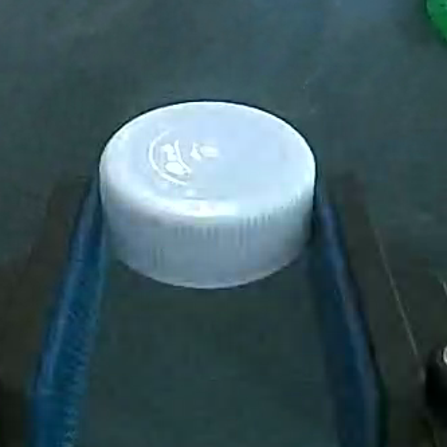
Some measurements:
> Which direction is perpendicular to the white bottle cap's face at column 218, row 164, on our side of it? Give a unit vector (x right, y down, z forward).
[0.08, -0.64, -0.77]
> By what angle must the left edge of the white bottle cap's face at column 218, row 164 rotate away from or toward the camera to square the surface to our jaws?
Turn it 2° away from the camera
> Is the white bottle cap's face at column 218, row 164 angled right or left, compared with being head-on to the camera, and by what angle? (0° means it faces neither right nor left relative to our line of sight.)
6° right
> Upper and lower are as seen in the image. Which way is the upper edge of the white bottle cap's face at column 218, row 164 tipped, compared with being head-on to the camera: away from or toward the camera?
Away from the camera
